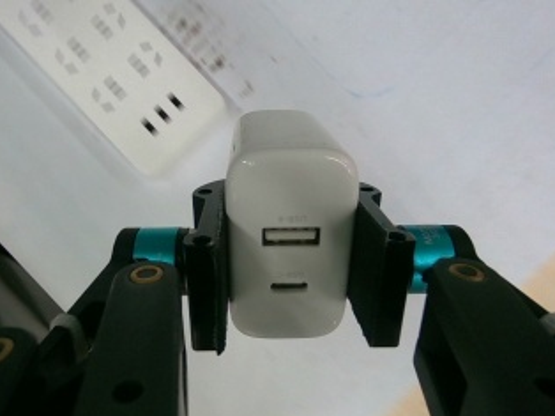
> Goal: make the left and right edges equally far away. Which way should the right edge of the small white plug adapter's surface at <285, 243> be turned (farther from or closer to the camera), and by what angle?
turn it closer to the camera by 7 deg
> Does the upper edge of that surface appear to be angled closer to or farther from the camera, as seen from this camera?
closer
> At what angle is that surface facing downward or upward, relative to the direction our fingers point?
down by 2 deg
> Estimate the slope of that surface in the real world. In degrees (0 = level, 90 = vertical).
20 deg
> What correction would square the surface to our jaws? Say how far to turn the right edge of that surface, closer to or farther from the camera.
turn it closer to the camera by 1 deg
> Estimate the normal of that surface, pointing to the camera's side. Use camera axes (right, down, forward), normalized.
[0.10, 0.33, -0.94]
